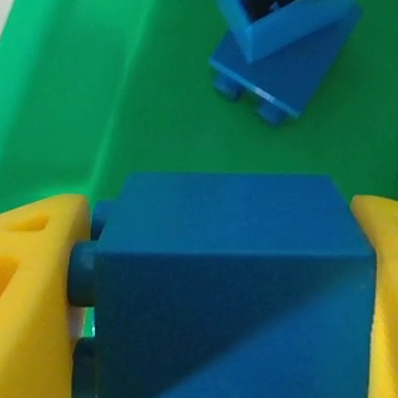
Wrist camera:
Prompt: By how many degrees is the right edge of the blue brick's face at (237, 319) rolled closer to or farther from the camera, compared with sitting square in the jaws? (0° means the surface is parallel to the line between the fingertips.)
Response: 1° farther

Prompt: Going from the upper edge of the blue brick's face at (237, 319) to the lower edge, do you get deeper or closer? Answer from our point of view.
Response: deeper

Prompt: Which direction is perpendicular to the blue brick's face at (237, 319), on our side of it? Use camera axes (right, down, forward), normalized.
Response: (-0.02, 0.36, -0.93)

